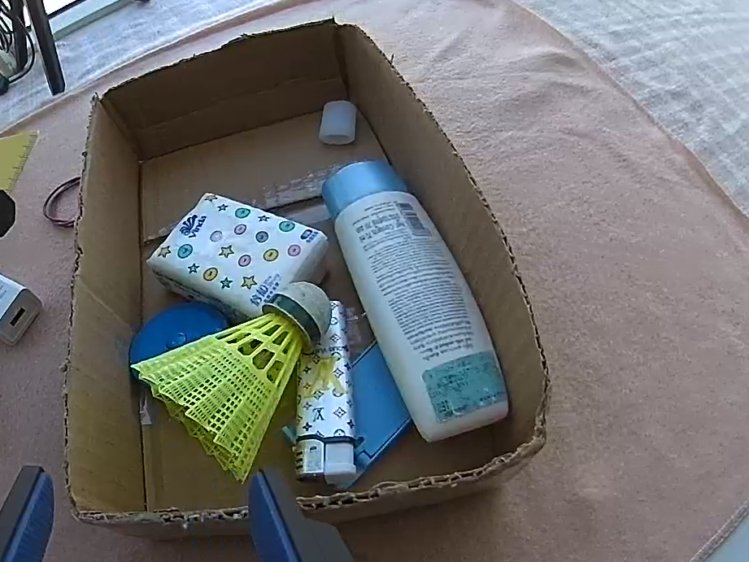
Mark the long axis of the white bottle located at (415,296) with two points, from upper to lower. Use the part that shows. (348,164) and (469,433)
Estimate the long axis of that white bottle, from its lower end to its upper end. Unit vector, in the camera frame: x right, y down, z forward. (-0.33, -0.75, 0.57)
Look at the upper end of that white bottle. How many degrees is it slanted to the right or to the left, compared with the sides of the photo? 24 degrees left
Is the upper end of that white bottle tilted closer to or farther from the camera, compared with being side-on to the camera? farther
